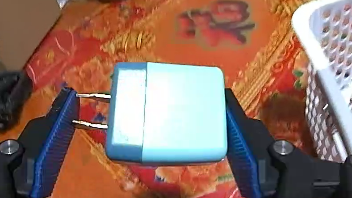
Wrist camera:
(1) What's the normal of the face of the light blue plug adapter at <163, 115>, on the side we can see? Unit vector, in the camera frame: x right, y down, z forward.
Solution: x=0.06, y=-0.30, z=-0.95
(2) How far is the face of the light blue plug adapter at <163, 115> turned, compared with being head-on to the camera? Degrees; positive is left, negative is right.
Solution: -1
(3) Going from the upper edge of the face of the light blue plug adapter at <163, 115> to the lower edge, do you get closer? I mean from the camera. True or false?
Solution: true
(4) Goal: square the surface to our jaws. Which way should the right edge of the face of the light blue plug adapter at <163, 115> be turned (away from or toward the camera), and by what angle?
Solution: turn it 3 degrees away from the camera
